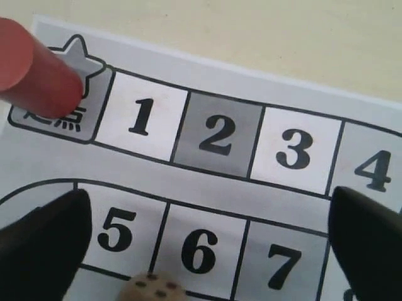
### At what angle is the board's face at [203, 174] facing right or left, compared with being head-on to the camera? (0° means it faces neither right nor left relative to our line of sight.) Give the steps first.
Normal (right, down, forward): x=0.00, y=-0.11, z=-0.99
Result: 1 deg right

